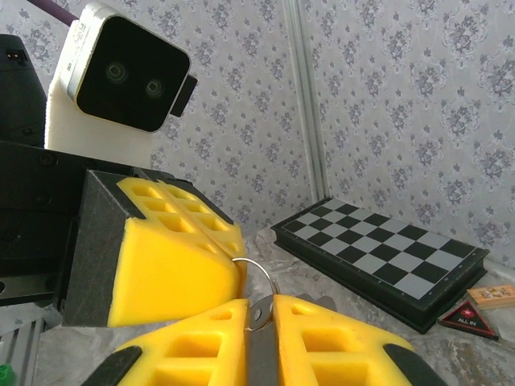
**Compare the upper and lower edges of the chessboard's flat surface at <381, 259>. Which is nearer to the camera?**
The lower edge

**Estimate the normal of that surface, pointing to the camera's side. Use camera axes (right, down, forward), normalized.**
[-0.21, -0.90, -0.39]

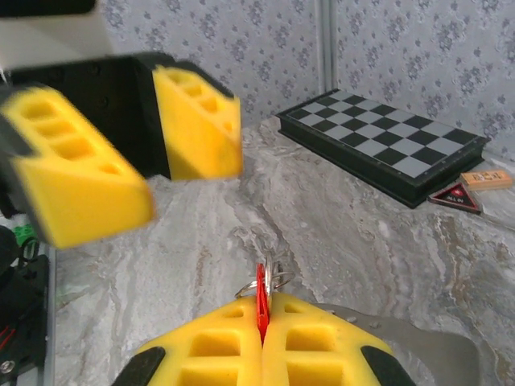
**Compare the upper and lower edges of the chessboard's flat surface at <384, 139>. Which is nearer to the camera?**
The lower edge

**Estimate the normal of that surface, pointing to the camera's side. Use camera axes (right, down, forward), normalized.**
[-0.17, -0.77, -0.62]

